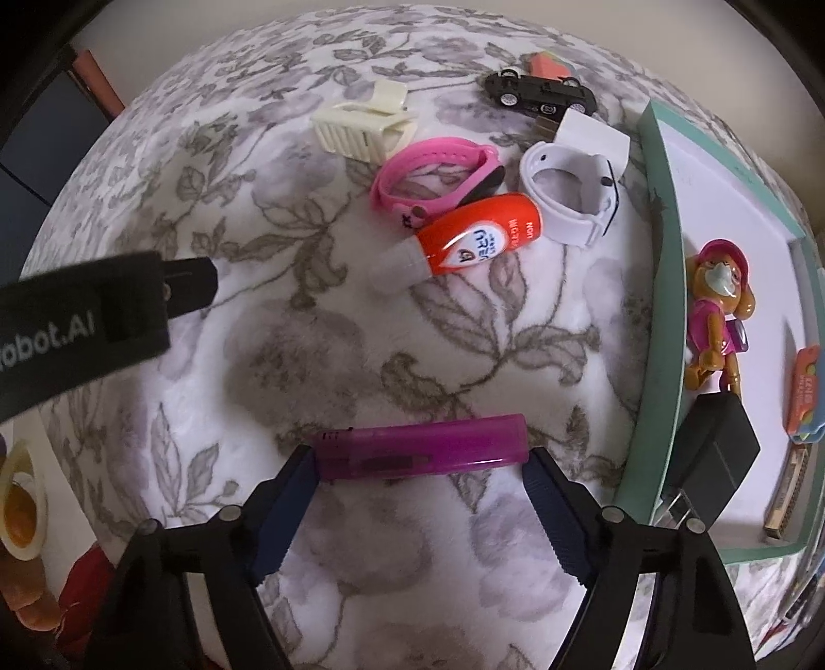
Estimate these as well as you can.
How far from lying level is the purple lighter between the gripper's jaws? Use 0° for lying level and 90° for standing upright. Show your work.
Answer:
Ends: right column 528, row 436; left column 310, row 458
Axis, left to right (right, down, forward): [0.99, -0.11, -0.04]
Up: [-0.07, -0.28, -0.96]
Result: 0°
